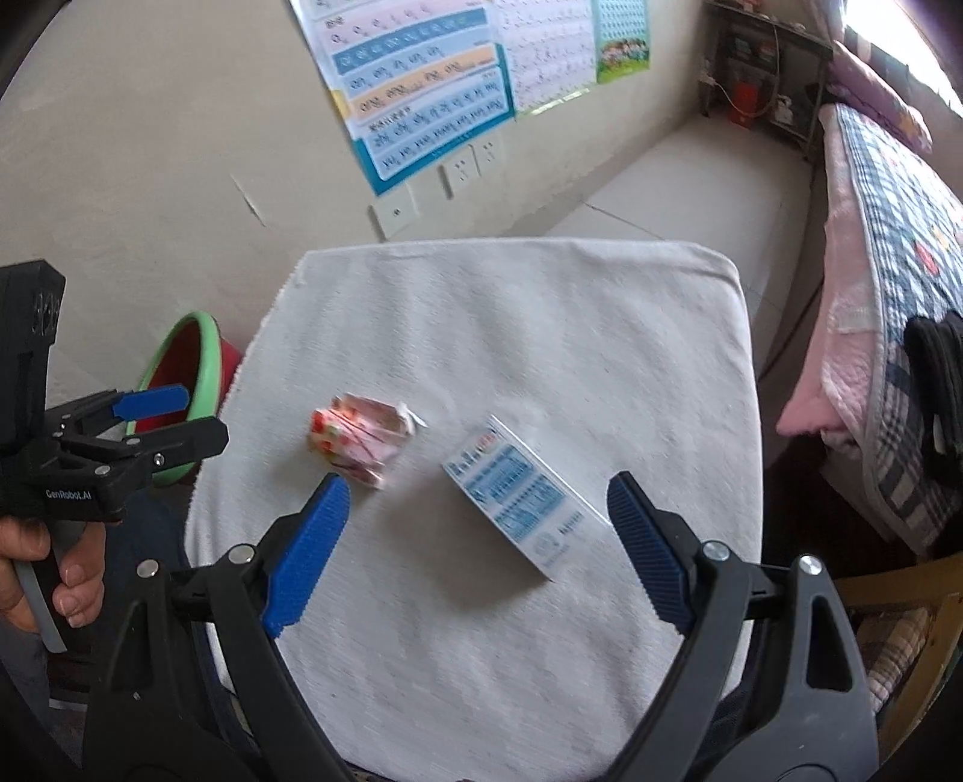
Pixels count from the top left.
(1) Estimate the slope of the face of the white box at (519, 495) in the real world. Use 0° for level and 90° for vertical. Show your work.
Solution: Normal (right, down, forward): [-0.20, -0.44, -0.88]
Up: [-0.18, -0.44, -0.88]
Result: 1 deg
